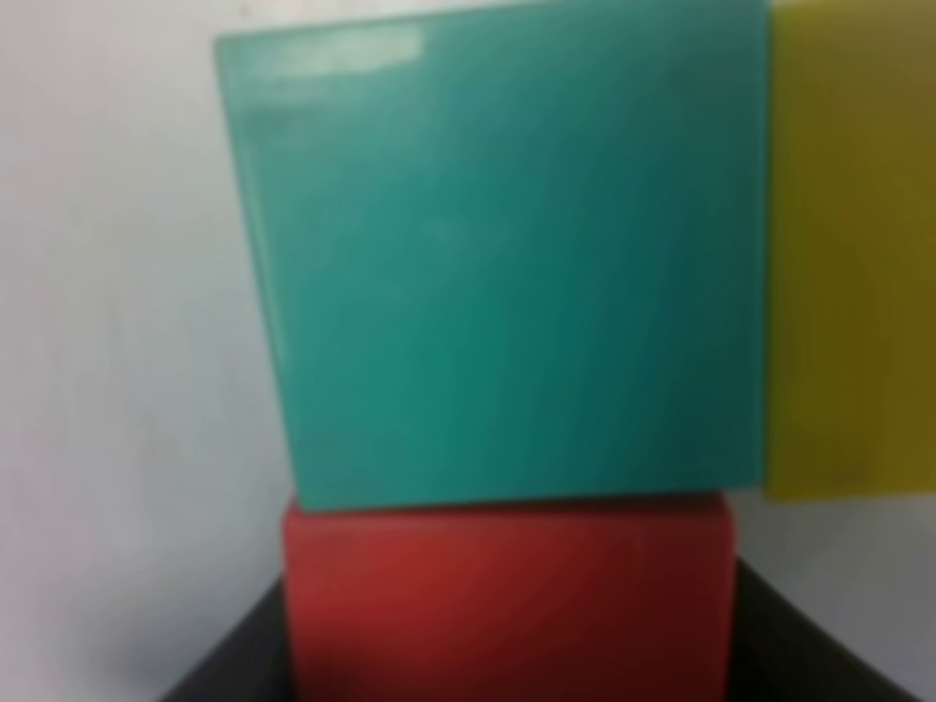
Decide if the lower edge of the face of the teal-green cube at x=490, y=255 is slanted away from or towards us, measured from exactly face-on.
Away.
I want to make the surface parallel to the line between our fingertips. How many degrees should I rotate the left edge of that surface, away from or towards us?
Turn it 1° towards us.
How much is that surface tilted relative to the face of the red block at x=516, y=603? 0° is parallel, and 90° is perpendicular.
1°.
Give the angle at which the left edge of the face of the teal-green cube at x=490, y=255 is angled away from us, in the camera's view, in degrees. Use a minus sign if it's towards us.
-2
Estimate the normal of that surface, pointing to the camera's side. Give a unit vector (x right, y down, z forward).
x=0.02, y=0.33, z=-0.94
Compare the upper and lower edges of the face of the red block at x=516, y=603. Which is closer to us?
Upper.
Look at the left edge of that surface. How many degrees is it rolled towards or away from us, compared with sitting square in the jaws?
2° away.
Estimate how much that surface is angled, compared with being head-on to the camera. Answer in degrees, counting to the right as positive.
3
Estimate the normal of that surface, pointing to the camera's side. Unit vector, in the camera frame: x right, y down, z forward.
x=-0.01, y=0.33, z=-0.94
